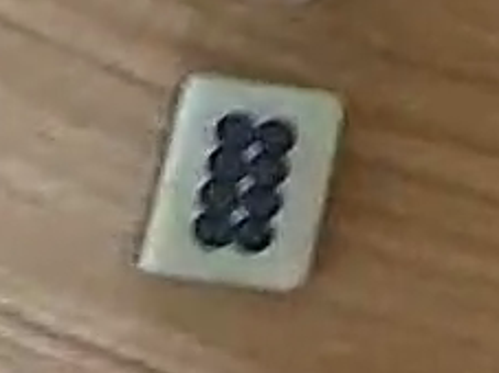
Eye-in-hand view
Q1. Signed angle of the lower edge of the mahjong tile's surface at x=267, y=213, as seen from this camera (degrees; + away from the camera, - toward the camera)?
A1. -1

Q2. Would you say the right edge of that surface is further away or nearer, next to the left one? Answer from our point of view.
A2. Further away

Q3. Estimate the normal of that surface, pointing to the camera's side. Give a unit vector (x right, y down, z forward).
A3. [0.14, -0.03, -0.99]

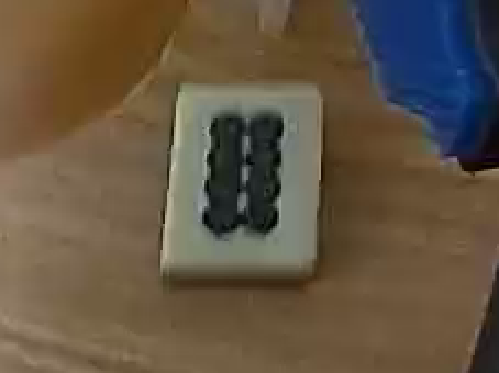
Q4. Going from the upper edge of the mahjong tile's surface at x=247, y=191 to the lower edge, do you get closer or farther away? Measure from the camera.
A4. Closer

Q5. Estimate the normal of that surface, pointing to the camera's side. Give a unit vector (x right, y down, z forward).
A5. [0.04, -0.31, -0.95]

